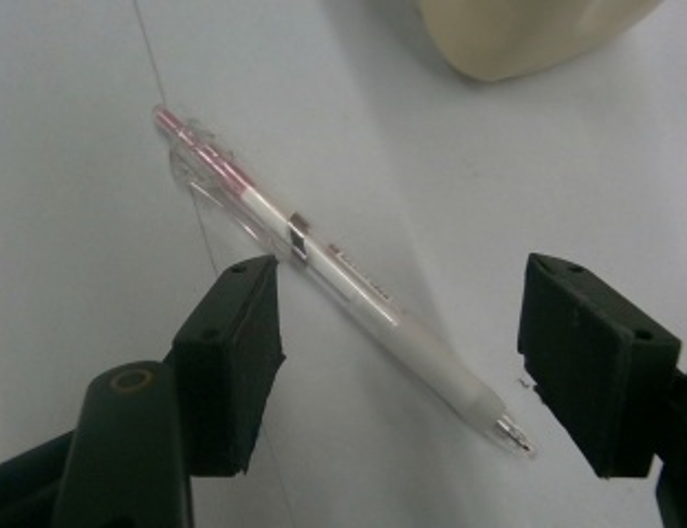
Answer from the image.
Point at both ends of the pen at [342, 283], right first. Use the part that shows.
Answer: [537, 449] and [147, 116]
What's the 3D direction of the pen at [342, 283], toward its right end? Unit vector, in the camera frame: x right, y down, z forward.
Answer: (0.76, 0.65, -0.07)
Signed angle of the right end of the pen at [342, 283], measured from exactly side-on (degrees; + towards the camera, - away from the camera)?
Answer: 3
